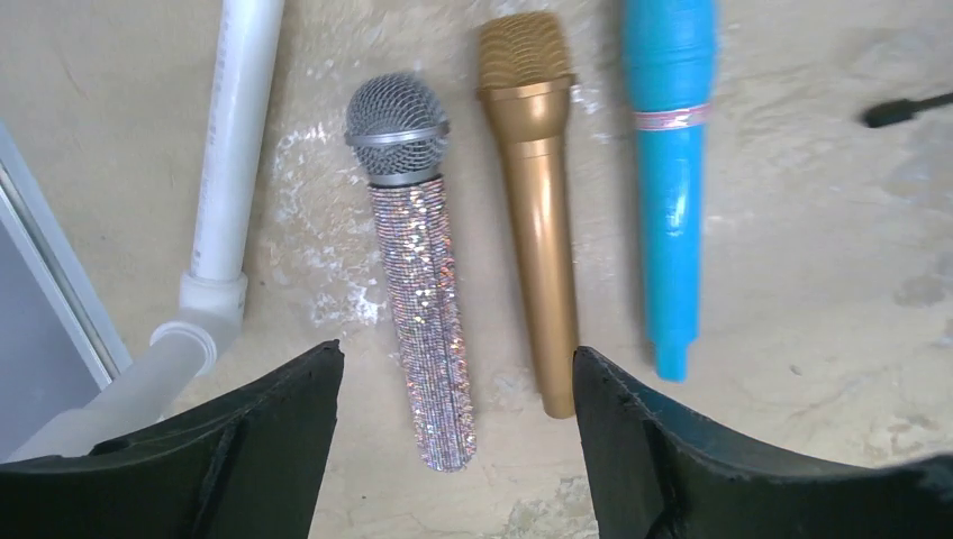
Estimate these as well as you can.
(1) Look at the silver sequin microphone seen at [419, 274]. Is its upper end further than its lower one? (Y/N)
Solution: N
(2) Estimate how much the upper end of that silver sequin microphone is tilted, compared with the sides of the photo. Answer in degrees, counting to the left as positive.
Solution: 9
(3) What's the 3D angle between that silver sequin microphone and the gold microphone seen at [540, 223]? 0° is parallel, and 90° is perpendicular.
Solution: 5°.
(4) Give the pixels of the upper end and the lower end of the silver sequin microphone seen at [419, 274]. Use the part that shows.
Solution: [387, 73] and [452, 472]
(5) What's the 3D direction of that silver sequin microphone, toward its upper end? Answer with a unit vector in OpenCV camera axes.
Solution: [-0.10, -0.91, -0.40]
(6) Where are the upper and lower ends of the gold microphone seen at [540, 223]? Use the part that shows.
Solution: [518, 14] and [560, 418]
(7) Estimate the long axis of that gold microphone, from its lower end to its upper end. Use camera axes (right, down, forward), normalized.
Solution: [-0.16, -0.88, -0.45]
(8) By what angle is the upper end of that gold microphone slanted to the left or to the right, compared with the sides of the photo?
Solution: Left by 6°.
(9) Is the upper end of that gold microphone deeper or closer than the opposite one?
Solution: Closer.
